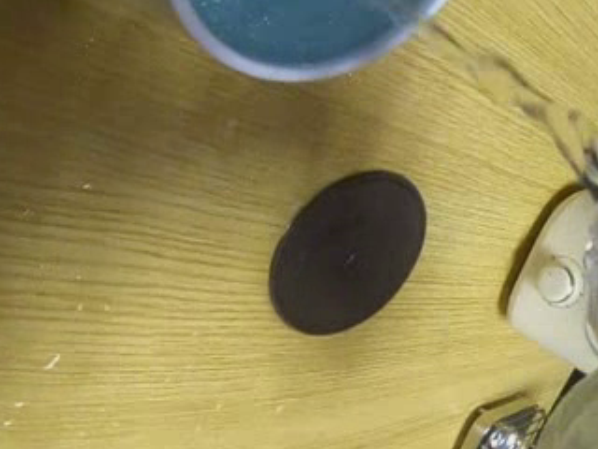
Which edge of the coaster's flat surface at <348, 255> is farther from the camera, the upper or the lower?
lower

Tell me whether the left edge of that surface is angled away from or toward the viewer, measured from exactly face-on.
toward

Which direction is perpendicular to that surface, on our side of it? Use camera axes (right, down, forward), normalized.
x=0.52, y=0.45, z=-0.72

